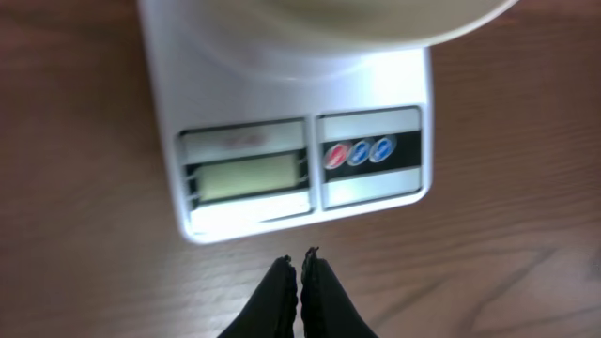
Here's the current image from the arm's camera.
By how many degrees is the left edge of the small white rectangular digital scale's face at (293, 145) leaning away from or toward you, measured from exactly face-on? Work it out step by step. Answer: Normal (right, down, forward): [0.26, 0.16, -0.95]
Result: 14° toward
